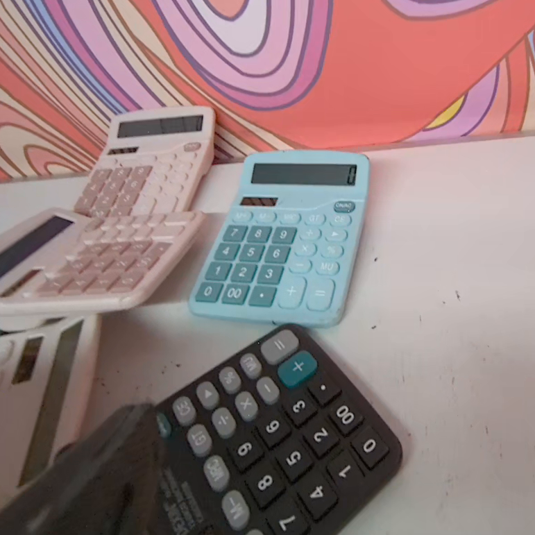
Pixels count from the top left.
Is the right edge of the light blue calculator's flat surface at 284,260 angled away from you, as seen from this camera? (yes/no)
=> no
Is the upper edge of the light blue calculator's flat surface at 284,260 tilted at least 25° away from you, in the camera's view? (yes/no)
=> yes
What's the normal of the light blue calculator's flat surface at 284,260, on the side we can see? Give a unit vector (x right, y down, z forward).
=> (-0.29, -0.59, -0.75)
